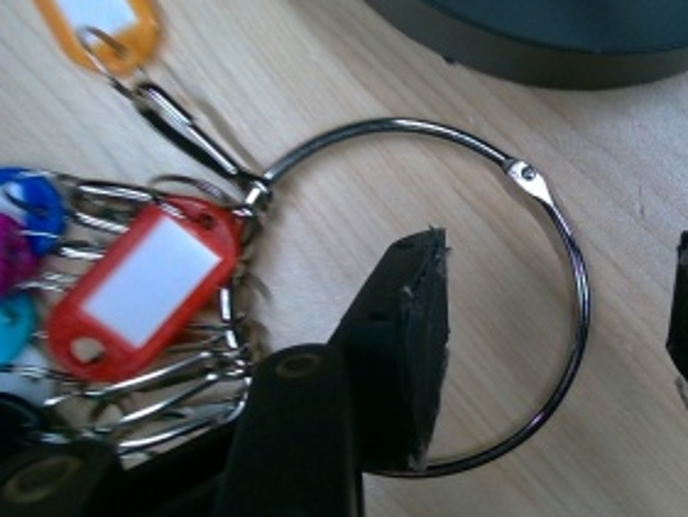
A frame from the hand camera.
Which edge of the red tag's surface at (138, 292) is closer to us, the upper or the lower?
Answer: the upper edge
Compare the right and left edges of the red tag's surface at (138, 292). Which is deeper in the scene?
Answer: the left edge
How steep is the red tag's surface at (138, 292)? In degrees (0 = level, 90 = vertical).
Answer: 5°
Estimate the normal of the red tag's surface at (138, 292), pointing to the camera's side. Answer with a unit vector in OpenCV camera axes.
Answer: x=-0.18, y=0.14, z=-0.97
